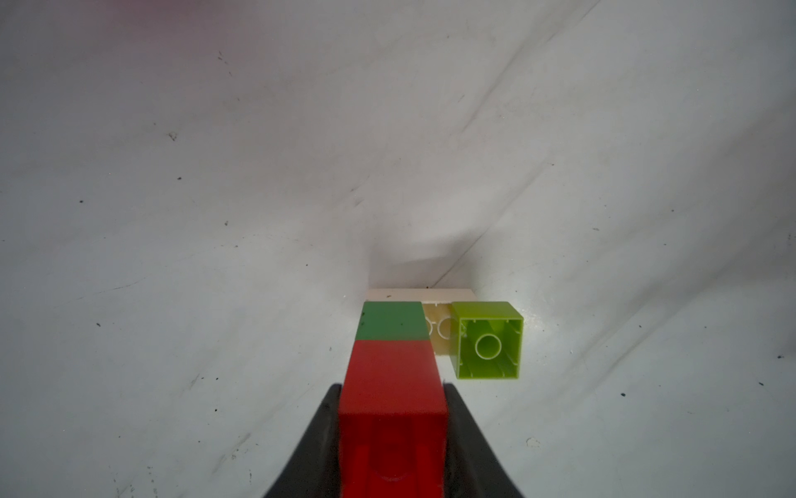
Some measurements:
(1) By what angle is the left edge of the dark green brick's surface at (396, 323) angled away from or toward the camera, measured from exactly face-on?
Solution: toward the camera by 2°
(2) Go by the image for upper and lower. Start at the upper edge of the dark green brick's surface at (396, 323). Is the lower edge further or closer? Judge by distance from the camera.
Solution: closer
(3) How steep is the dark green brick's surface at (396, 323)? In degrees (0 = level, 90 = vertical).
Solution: 89°
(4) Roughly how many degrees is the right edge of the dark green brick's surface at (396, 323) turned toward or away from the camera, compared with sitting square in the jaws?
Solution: away from the camera by 1°
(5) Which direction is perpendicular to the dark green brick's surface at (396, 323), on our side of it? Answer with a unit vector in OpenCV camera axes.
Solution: (0.02, -0.97, -0.25)
